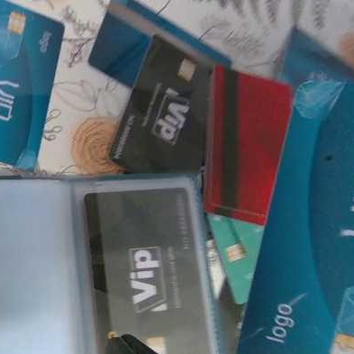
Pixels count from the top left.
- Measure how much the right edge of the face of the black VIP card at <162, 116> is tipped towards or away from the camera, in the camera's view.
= away from the camera by 40°
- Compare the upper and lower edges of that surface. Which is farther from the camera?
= the upper edge
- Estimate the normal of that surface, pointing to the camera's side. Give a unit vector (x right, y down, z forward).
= x=0.64, y=-0.24, z=-0.74
